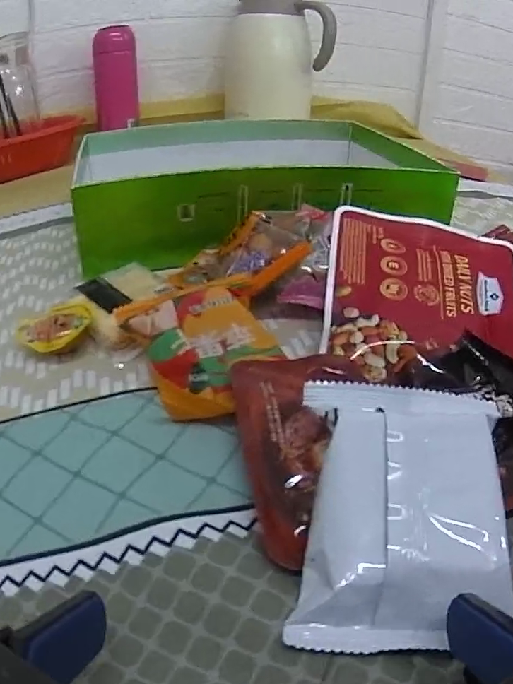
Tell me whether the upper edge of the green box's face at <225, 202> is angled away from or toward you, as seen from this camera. Toward
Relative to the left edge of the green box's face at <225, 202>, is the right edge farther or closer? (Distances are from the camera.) Farther
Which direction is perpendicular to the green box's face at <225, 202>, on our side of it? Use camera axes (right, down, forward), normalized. x=0.24, y=0.55, z=-0.80
